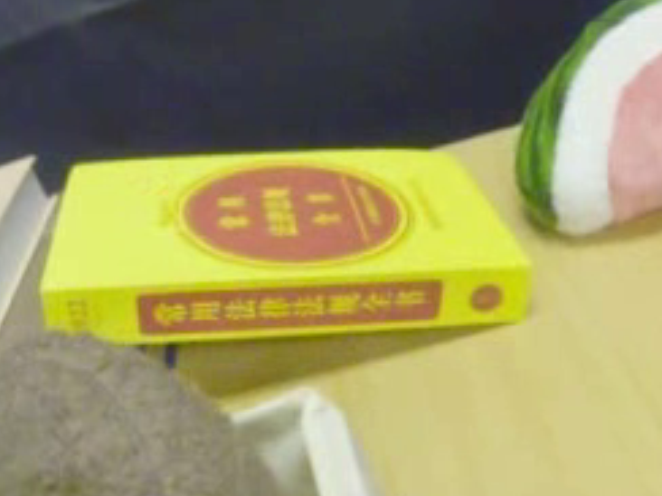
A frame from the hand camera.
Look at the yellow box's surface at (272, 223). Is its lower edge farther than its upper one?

No.

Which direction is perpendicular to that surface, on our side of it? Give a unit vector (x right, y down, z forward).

(0.05, -0.82, -0.56)

